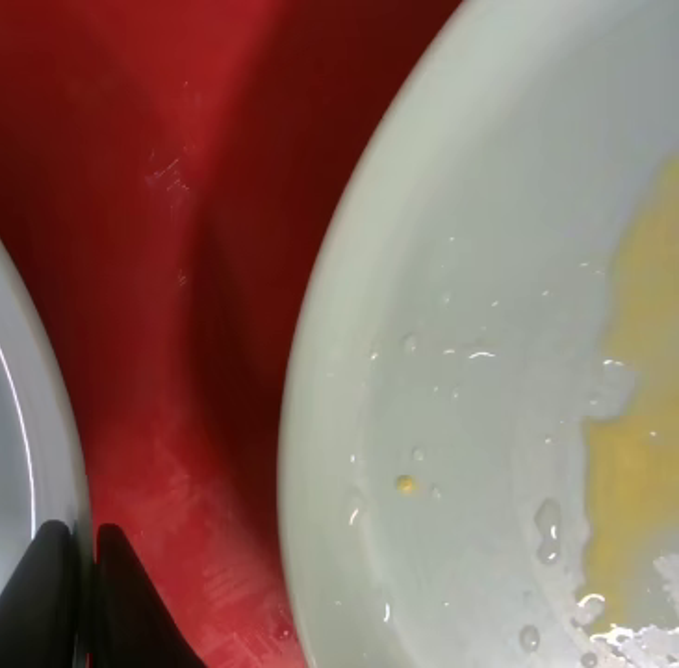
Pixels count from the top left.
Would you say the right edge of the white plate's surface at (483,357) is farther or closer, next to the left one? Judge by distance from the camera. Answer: farther
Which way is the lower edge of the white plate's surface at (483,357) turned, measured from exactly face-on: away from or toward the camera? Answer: away
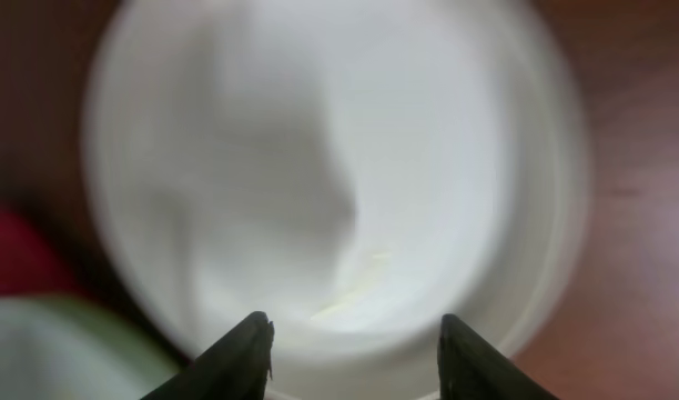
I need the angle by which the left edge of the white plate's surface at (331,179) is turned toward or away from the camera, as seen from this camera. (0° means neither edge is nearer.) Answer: away by 21 degrees
